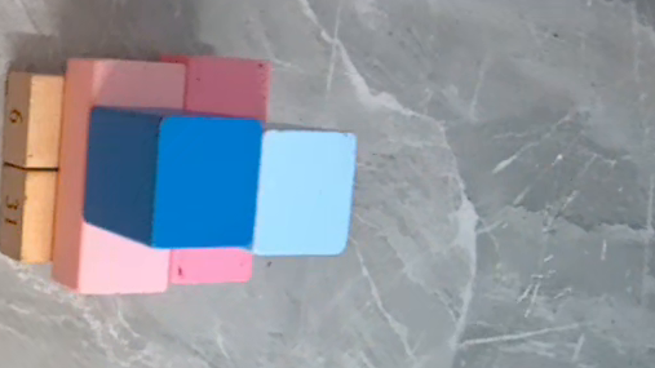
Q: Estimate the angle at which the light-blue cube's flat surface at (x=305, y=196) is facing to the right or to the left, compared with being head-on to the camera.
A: to the right by 46°
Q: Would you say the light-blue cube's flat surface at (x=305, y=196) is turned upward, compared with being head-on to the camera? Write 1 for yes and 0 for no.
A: 0
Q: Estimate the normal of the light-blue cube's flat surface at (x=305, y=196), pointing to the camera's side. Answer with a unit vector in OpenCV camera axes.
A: [0.72, 0.15, -0.68]
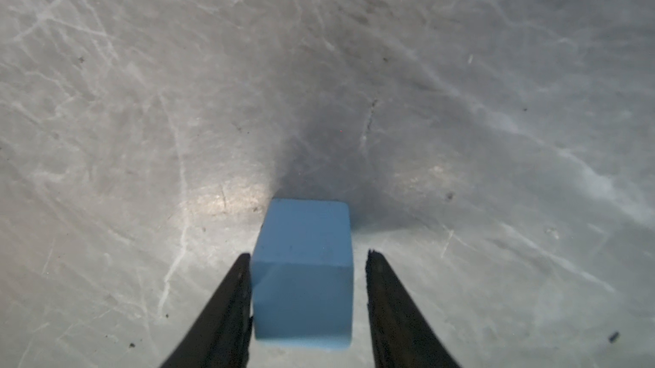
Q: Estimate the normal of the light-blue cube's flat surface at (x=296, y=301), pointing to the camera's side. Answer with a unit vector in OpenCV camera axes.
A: [0.01, 0.37, -0.93]
